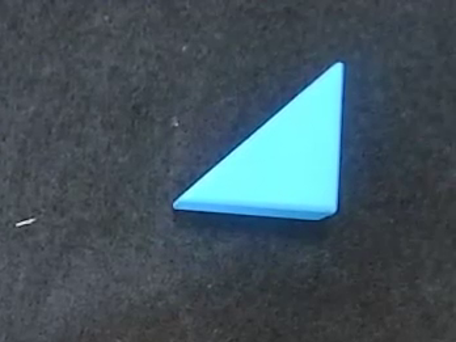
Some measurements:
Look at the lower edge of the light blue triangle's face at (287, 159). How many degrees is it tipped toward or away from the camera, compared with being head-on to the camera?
13 degrees toward the camera

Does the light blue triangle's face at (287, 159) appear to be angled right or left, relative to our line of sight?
right

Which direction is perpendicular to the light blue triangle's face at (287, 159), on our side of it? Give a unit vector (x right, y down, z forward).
(0.33, -0.19, -0.93)

